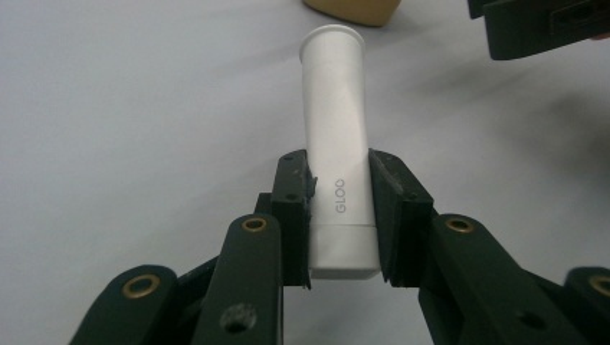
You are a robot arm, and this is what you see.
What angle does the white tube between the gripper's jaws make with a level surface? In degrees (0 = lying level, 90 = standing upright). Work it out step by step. Ends: upper (327, 25); lower (349, 278)
Axis, lower to upper (right, down, forward): x=-0.04, y=-0.93, z=0.35
Up: x=0.13, y=-0.57, z=-0.81
Result: 14°
